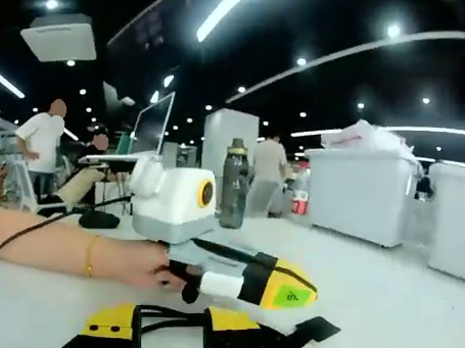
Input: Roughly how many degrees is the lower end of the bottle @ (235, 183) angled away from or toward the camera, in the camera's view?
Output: 0°.
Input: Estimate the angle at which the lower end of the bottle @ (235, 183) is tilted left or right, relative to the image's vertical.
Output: 4° left.
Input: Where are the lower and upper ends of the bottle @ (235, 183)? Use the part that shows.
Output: (231, 228) and (237, 138)
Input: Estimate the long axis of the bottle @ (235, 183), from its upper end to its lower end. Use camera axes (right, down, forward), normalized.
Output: x=-0.06, y=1.00, z=-0.05
